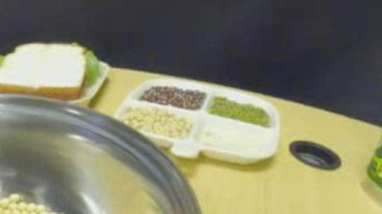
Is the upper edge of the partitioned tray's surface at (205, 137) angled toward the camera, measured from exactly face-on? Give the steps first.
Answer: Normal (right, down, forward): (0.16, -0.90, -0.39)
Result: no
